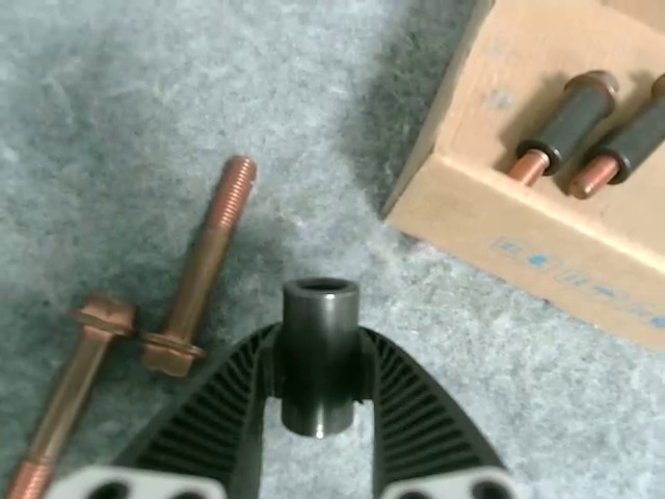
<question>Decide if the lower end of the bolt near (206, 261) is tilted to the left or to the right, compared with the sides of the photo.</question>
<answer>left</answer>
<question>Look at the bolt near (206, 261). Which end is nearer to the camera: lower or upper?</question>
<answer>the lower end</answer>
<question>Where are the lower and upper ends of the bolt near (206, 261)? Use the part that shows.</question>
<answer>(164, 373) and (244, 156)</answer>
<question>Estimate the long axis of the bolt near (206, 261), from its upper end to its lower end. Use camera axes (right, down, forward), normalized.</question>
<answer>[-0.23, 0.90, -0.37]</answer>
